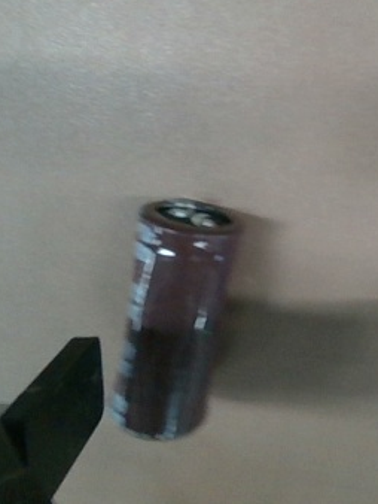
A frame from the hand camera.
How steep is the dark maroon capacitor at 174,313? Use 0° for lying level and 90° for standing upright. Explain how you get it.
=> Ends: lower 153,438; upper 192,200
Axis, upper to lower (right, down, forward): (-0.14, 0.95, 0.29)
Up: (-0.30, 0.29, -0.91)
Result: 3 degrees
